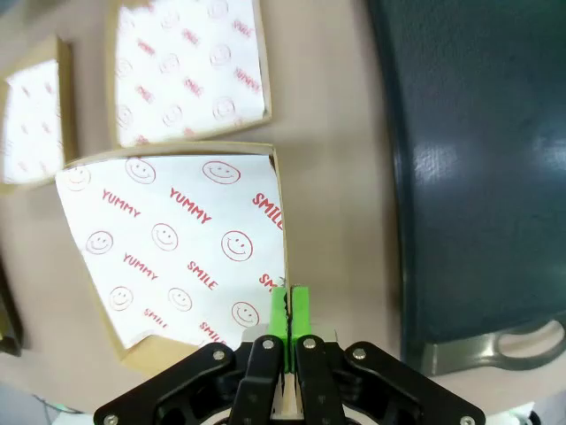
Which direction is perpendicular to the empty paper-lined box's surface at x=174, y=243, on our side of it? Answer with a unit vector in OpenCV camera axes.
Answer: [-0.12, 0.37, -0.92]
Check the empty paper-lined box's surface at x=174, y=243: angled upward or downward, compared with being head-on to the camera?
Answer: Down
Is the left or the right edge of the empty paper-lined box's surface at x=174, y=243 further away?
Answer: Left
